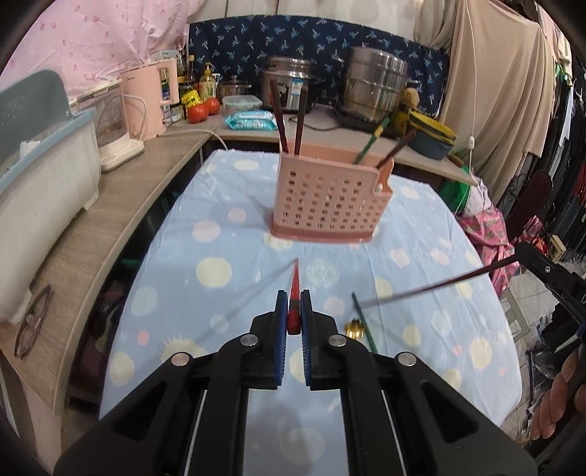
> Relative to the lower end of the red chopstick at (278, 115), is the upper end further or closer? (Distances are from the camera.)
Closer.
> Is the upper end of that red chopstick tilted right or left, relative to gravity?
Left.
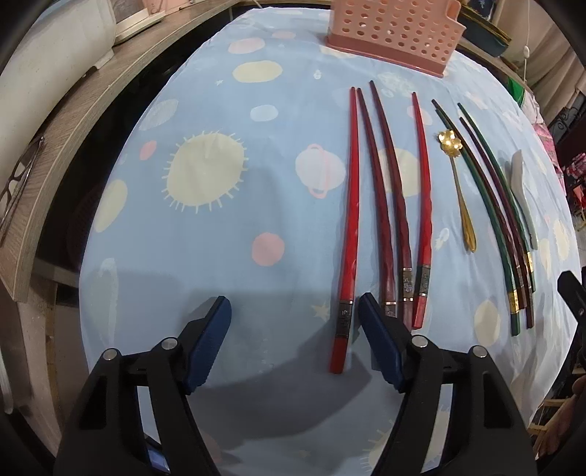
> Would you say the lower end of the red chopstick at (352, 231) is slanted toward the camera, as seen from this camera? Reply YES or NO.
YES
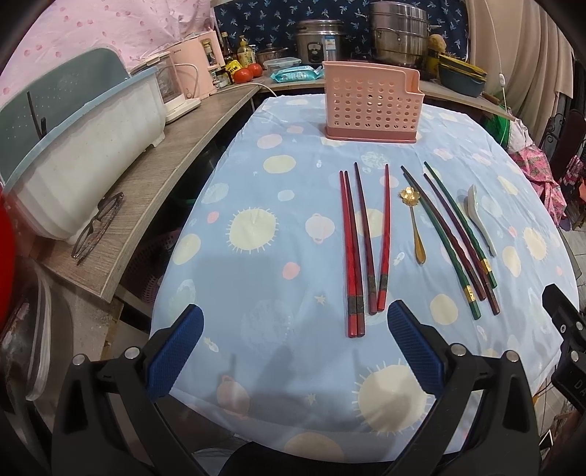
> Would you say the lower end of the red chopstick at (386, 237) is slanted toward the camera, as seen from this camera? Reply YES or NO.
YES
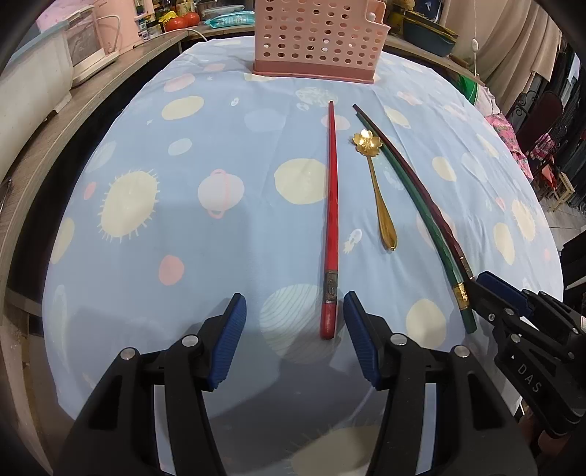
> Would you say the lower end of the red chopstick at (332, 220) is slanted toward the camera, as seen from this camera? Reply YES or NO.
YES
